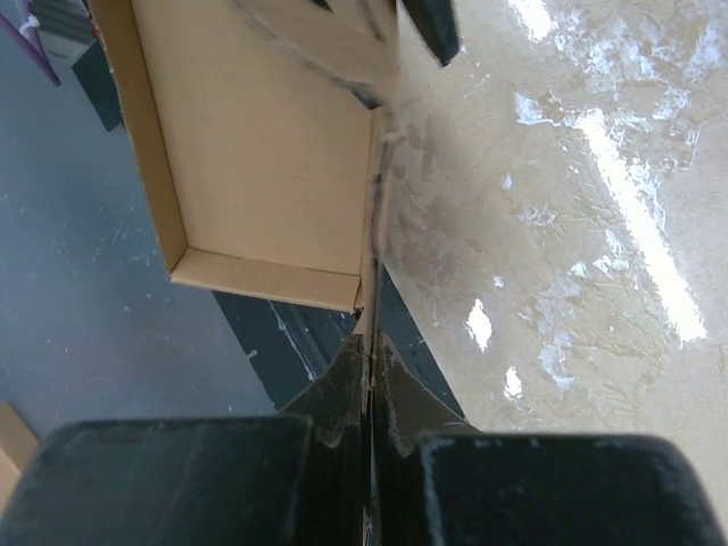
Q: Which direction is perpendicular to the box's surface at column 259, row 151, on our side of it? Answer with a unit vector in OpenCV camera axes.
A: (-0.18, 0.65, -0.74)
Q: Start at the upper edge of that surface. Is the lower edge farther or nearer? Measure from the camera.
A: farther
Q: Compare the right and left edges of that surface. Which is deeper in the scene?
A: left
